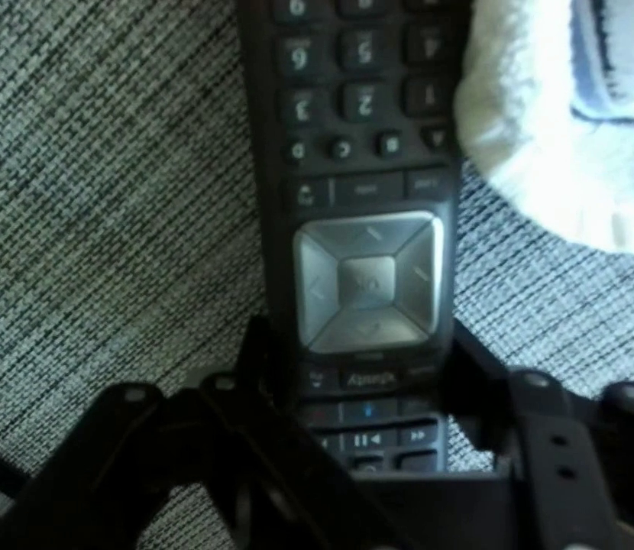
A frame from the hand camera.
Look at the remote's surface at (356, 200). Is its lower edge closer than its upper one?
no
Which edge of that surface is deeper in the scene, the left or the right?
right
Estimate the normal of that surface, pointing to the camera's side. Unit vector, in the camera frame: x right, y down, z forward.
(0.12, 0.40, -0.91)
